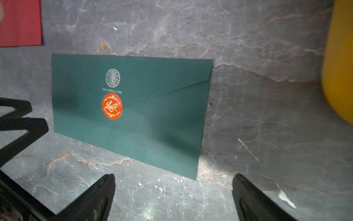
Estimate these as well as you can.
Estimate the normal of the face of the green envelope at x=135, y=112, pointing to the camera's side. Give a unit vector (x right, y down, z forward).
(-0.29, 0.11, -0.95)
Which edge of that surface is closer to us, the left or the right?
right
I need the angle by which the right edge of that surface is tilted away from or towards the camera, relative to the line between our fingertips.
18 deg towards
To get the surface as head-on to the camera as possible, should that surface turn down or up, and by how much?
turn it 9 deg up
